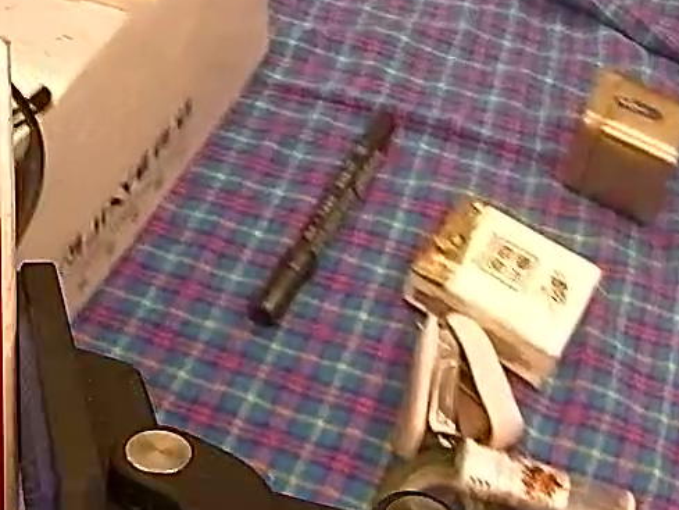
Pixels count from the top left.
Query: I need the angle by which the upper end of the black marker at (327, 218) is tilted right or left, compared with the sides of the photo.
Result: right by 33 degrees
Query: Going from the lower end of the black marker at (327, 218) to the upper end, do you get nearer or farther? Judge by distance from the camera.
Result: farther
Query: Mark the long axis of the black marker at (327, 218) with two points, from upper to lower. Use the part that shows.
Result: (392, 111) and (257, 322)
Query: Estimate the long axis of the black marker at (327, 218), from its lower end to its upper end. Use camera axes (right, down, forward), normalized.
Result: x=0.43, y=-0.69, z=0.58
